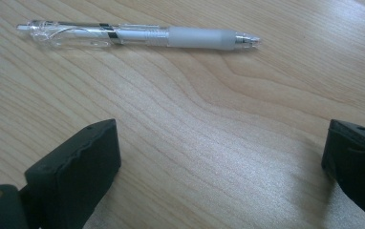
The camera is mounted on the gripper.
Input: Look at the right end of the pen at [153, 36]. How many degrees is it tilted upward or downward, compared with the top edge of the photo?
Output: 2° down.
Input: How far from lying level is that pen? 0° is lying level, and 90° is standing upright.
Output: 1°.
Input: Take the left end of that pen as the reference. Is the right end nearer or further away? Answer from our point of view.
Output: Nearer.
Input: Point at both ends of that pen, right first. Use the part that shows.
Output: [259, 41] and [17, 31]
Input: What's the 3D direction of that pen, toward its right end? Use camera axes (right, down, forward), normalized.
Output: x=0.99, y=0.06, z=-0.14
